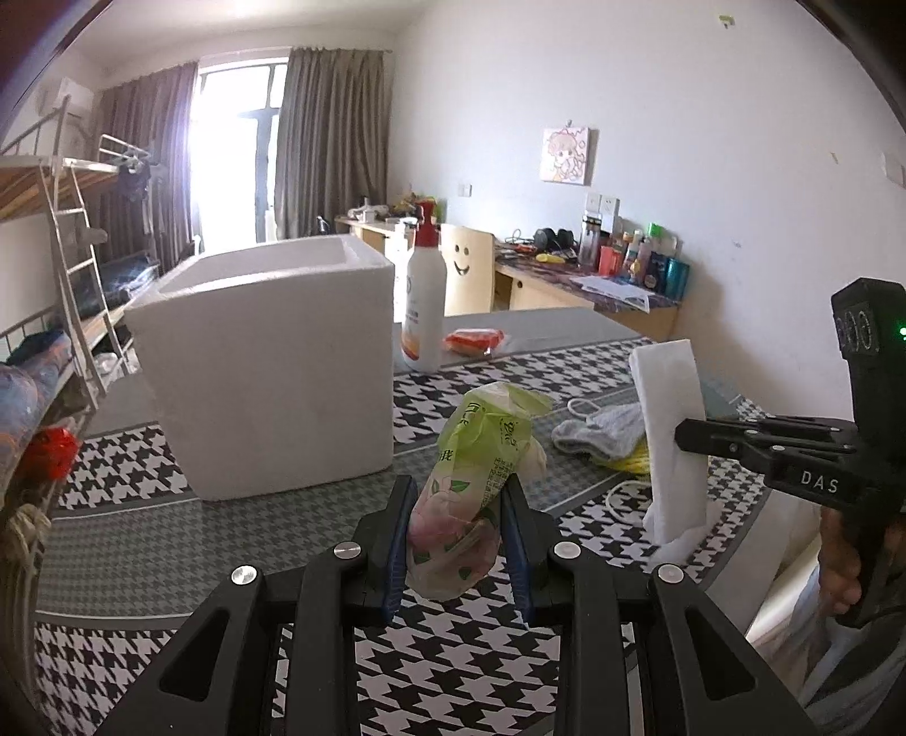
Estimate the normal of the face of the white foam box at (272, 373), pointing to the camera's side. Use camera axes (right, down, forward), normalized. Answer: [0.42, 0.47, -0.78]
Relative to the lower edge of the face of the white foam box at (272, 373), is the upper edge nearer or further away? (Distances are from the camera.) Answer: nearer
